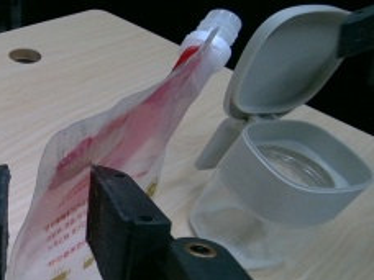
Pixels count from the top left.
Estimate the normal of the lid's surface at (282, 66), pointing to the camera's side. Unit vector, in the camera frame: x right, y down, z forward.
x=0.44, y=0.58, z=-0.68
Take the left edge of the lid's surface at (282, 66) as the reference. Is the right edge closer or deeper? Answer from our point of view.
Deeper
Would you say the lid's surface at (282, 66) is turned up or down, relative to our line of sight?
Down
